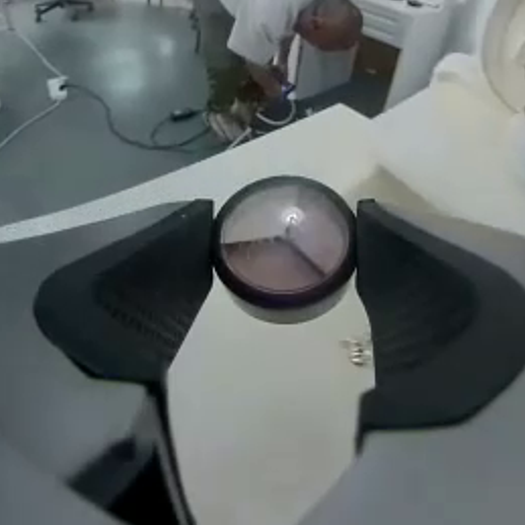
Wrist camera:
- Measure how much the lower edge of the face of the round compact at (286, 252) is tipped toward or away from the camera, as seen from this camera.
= 2 degrees away from the camera
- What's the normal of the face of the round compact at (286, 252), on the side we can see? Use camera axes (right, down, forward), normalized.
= [-0.13, 0.06, -0.99]
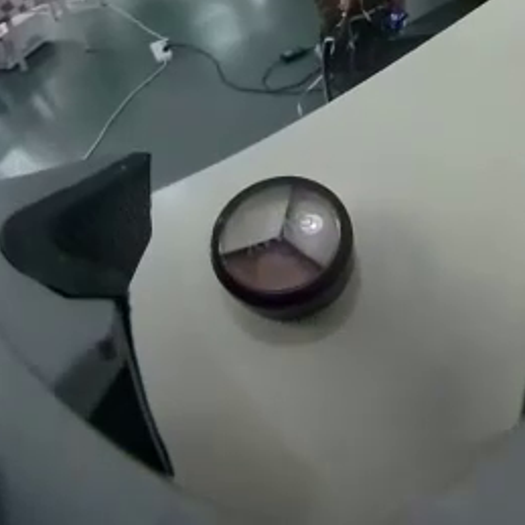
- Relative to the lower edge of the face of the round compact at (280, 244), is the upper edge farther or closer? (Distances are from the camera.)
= farther
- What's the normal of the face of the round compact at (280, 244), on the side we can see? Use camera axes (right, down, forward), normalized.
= [-0.19, -0.32, -0.93]
